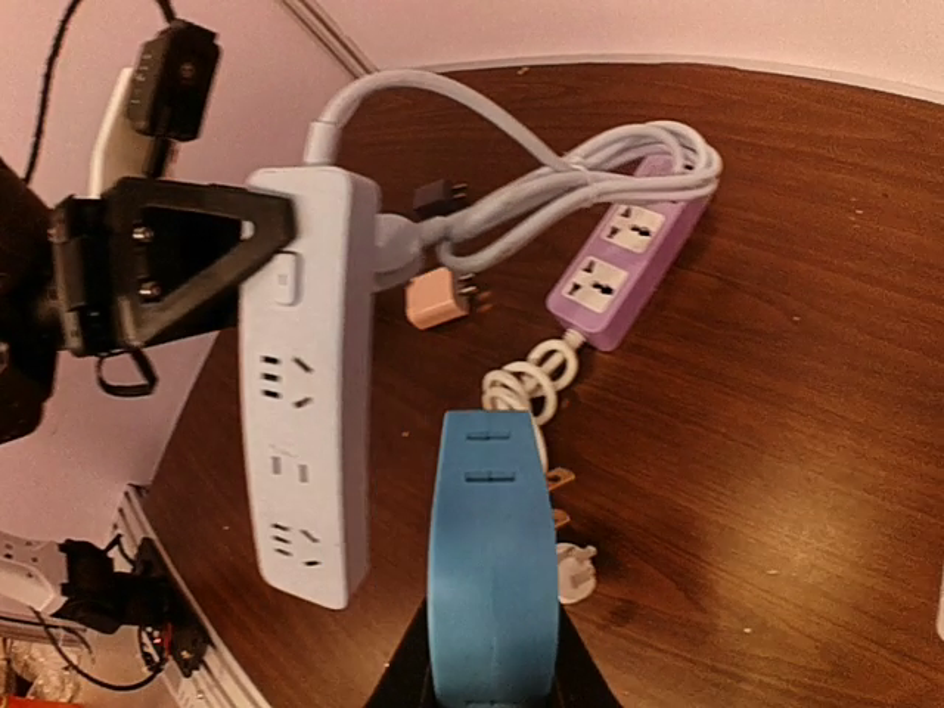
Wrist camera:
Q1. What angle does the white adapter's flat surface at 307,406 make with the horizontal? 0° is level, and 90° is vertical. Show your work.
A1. Normal (right, down, forward): x=-0.20, y=0.20, z=-0.96
Up: x=-0.48, y=-0.37, z=-0.79
Result: 38 degrees

